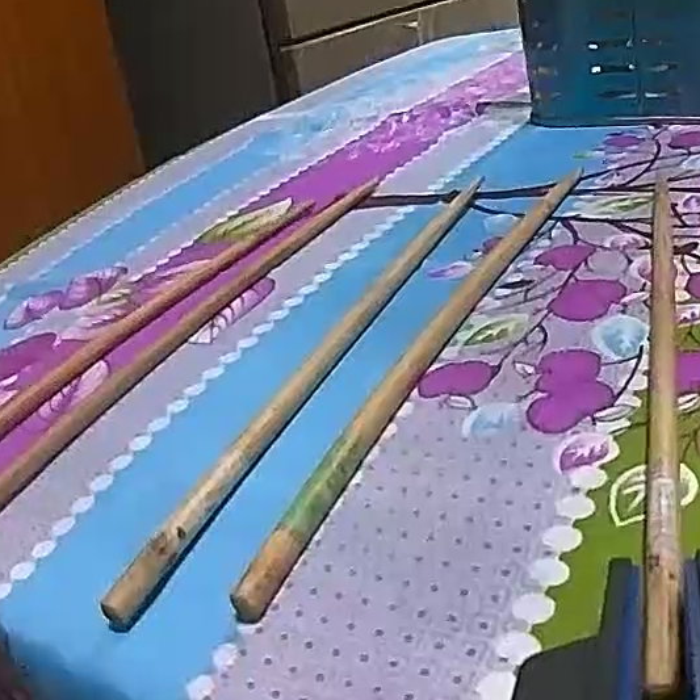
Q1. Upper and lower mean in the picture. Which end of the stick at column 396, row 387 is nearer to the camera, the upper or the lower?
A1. the lower end

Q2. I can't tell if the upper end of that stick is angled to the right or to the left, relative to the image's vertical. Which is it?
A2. to the right

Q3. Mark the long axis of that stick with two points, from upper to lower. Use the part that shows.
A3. column 574, row 168 and column 235, row 615

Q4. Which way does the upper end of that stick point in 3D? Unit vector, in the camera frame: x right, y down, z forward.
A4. x=0.48, y=-0.53, z=0.70

